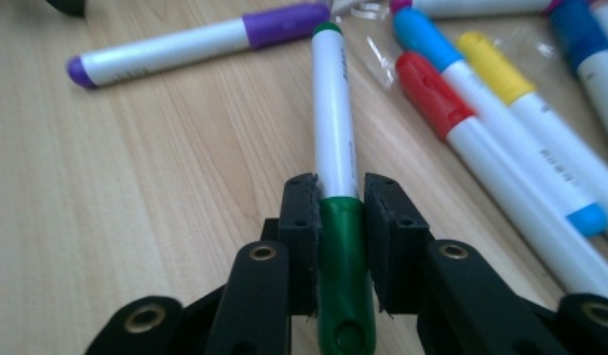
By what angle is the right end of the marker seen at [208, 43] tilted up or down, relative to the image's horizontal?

13 degrees up

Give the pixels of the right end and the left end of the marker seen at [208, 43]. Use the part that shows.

[329, 15] and [69, 75]

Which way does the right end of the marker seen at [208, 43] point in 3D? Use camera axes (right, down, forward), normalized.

(0.96, -0.28, 0.10)

